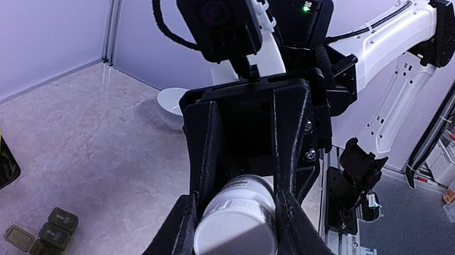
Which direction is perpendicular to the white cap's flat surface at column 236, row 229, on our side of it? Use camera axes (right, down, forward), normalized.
(-0.15, -0.08, -0.99)
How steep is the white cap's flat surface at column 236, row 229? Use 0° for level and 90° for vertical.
56°
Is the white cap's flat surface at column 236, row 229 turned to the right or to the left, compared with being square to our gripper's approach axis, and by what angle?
9° to the left
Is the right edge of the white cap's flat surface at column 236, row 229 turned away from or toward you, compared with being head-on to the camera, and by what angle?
7° toward me
